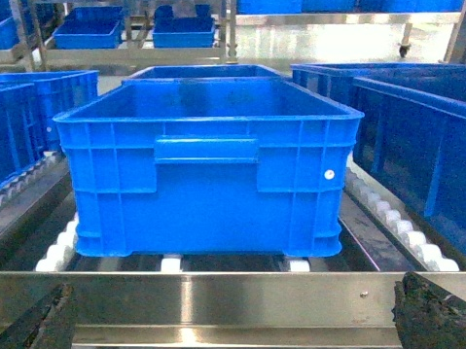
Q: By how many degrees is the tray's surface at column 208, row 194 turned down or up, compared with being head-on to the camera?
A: down by 24°
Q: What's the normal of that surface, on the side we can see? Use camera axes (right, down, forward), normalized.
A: x=0.05, y=0.36, z=-0.93
